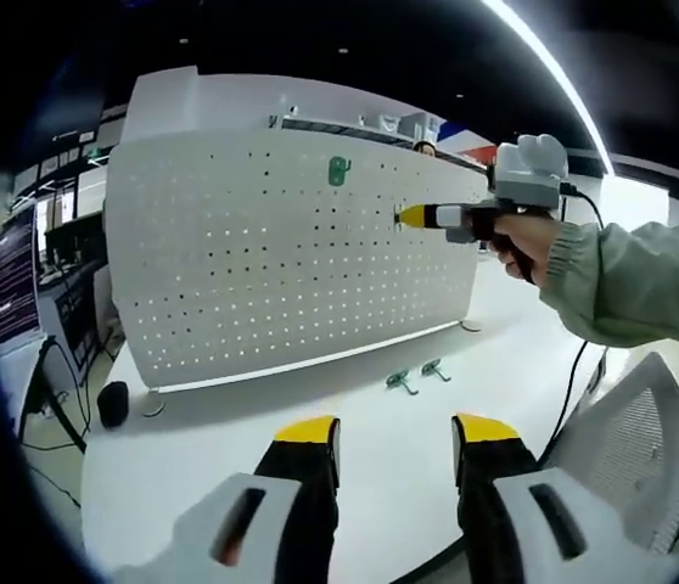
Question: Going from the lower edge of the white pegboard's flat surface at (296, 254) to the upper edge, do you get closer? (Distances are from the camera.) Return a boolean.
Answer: True

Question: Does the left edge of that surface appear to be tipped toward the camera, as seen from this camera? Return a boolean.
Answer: True

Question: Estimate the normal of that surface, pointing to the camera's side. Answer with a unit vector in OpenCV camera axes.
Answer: x=0.41, y=0.32, z=-0.85

